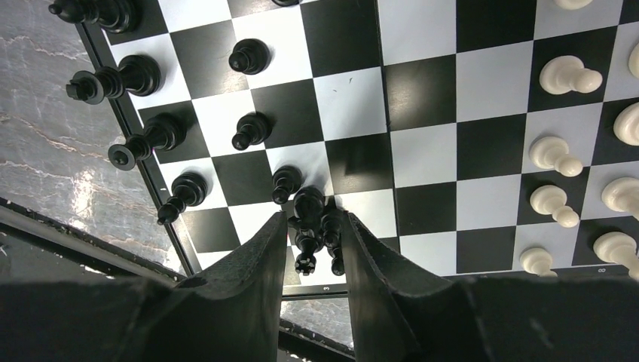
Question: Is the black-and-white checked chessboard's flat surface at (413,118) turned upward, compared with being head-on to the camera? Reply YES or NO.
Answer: NO

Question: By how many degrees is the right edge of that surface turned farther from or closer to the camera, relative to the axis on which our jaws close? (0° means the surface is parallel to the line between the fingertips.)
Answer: Closer to the camera by 6°.

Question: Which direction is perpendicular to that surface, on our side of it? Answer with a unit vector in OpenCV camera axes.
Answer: x=-0.10, y=0.44, z=-0.89

